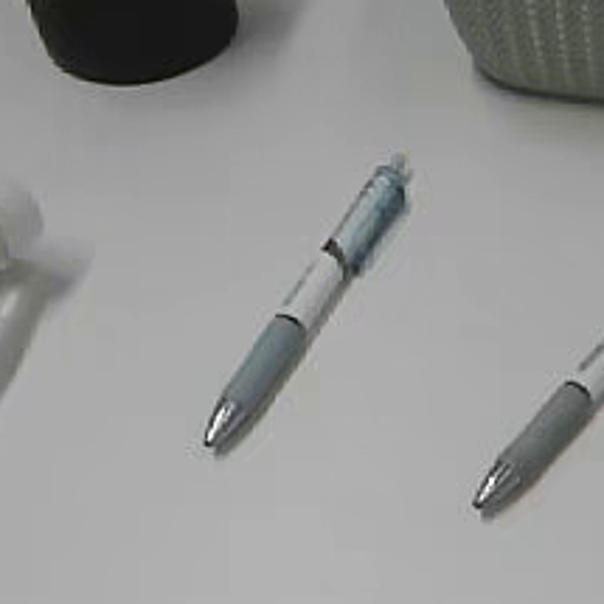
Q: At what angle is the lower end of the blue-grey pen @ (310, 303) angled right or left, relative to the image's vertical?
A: Left by 34°.
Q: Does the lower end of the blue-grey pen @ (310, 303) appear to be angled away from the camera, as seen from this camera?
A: No.
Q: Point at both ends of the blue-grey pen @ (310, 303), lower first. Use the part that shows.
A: (210, 448) and (408, 159)
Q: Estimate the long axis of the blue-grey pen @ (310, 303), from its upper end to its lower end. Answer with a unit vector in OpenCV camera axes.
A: [-0.46, 0.68, -0.58]
